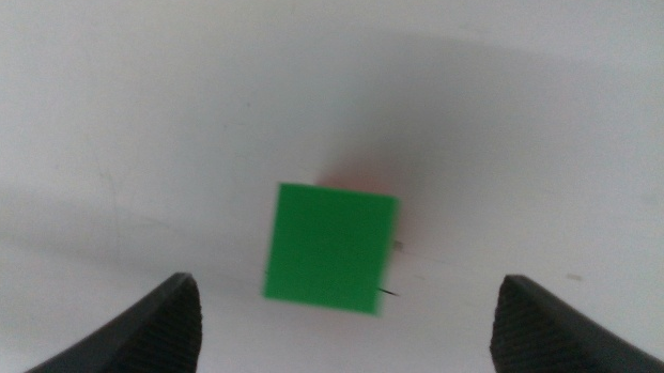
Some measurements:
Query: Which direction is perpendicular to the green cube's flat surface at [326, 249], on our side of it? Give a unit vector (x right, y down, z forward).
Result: [-0.02, 0.02, -1.00]
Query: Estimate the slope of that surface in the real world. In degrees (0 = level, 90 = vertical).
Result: 2 deg
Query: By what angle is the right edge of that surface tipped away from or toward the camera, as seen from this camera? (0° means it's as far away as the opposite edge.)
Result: 2 deg toward the camera
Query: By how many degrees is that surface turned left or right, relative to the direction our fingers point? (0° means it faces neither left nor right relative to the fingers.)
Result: 2 deg left
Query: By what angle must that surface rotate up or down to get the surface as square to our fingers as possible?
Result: turn it 20 deg down
